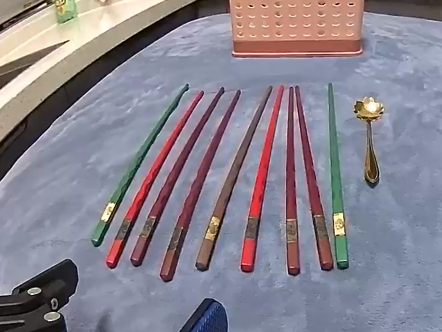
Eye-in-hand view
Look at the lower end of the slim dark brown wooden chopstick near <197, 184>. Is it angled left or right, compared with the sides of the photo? Left
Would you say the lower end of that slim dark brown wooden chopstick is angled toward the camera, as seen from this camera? Yes
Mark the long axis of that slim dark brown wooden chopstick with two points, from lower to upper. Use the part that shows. <164, 281> and <239, 90>
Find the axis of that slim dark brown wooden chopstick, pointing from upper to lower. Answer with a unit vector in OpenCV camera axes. [-0.23, 0.62, -0.75]
